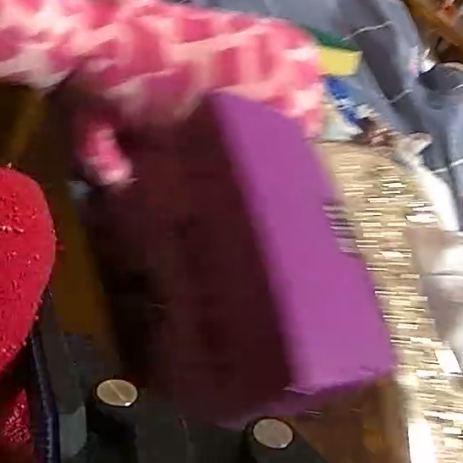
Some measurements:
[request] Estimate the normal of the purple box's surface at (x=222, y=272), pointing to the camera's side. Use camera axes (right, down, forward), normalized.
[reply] (-0.69, -0.11, -0.71)
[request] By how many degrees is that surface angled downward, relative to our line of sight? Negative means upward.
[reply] -6
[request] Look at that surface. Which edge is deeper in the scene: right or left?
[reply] left
